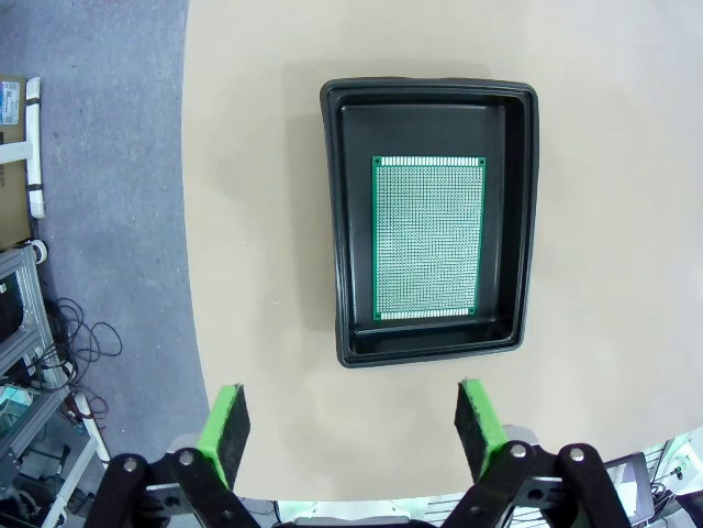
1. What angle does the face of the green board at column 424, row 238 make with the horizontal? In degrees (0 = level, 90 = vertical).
1°
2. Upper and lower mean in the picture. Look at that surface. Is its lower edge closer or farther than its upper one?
farther
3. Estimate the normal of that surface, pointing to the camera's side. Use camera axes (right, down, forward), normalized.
[0.05, 0.33, -0.94]
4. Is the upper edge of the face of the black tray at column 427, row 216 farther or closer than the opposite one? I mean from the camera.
closer
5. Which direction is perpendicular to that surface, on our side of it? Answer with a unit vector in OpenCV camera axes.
[0.06, 0.33, -0.94]
